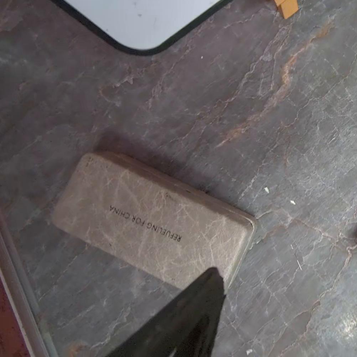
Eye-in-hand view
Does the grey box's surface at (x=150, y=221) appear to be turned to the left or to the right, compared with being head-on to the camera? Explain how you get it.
Normal (right, down, forward): x=-0.52, y=0.01, z=-0.85
Result: to the left
